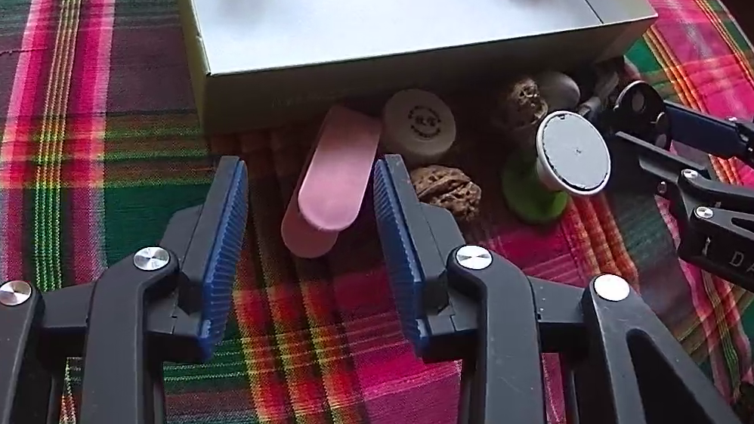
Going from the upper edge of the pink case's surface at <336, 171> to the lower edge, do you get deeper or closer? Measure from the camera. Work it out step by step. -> Normal (right, down, forward): (0.32, -0.44, -0.84)
Result: closer
